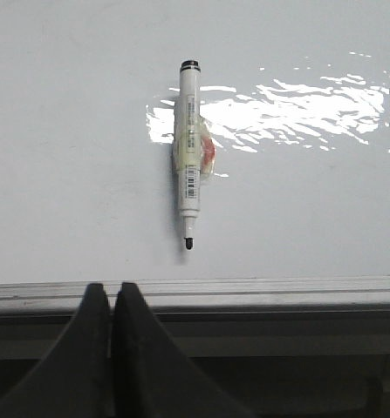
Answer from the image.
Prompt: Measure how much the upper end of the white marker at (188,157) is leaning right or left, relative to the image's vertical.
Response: left by 1°

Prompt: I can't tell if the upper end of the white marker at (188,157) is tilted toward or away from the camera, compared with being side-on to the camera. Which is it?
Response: away

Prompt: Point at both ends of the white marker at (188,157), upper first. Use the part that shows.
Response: (187,60) and (189,249)

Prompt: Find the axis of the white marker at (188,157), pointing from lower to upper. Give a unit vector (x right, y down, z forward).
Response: [-0.01, -0.98, 0.21]

